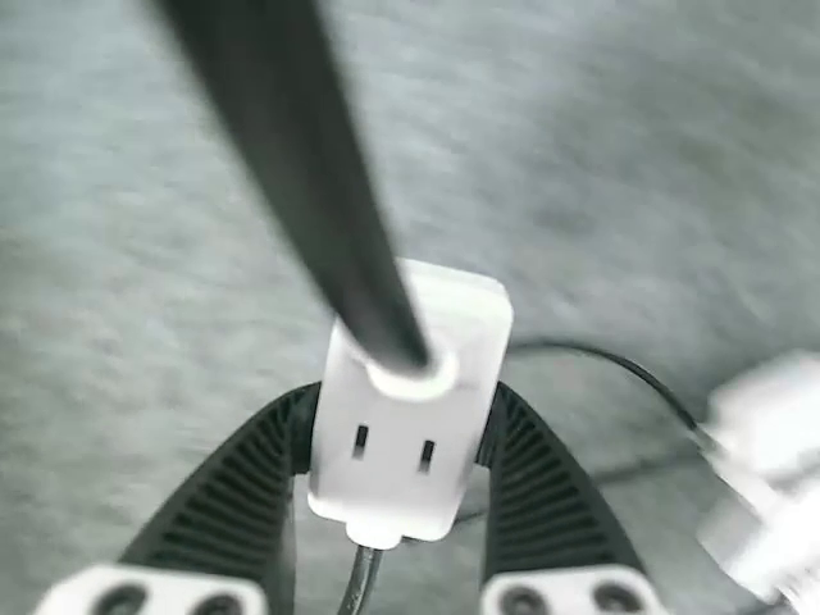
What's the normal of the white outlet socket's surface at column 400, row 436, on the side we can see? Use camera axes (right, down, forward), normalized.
(0.01, 0.17, -0.99)
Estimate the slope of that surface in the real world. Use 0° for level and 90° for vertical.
6°.
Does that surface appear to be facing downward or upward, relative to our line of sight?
Down.
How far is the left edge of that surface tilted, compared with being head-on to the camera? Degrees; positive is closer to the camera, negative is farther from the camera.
0
